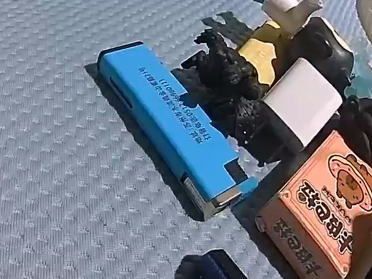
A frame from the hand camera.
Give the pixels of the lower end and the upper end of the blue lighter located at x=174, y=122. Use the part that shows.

x=232, y=206 and x=111, y=43

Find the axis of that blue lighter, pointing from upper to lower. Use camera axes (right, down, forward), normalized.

x=0.56, y=0.75, z=-0.34

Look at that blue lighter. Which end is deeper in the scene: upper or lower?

The upper end

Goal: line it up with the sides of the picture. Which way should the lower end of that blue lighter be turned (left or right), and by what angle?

Turn it 37° left

